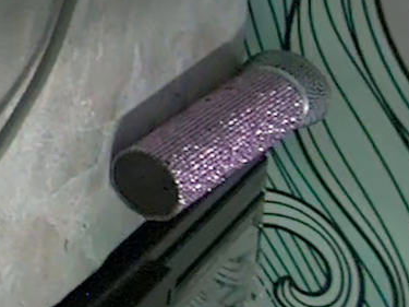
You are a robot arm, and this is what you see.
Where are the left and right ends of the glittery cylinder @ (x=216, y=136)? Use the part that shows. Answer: (x=127, y=204) and (x=313, y=63)
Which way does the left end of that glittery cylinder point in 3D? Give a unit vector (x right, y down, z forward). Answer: (-0.40, 0.36, -0.84)
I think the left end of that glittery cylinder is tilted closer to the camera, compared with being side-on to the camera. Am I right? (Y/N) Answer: Y
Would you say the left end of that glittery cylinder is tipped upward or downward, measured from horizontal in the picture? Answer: Downward.
